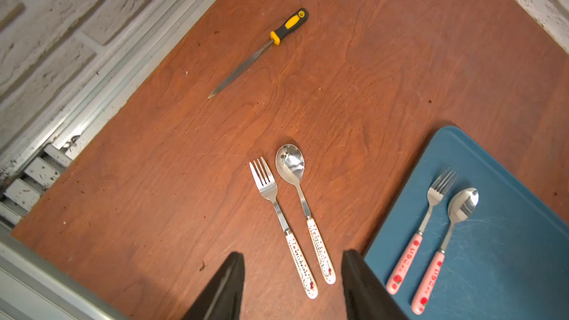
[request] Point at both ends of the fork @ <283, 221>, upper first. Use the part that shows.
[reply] <256, 159> and <315, 297>
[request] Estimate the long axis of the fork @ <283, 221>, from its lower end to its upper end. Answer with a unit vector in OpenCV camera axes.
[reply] [-0.43, -0.90, 0.00]
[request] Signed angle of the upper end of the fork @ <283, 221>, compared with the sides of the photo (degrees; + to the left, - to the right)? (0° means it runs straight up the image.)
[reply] 23
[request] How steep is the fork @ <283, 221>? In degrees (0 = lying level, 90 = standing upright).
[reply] 3°
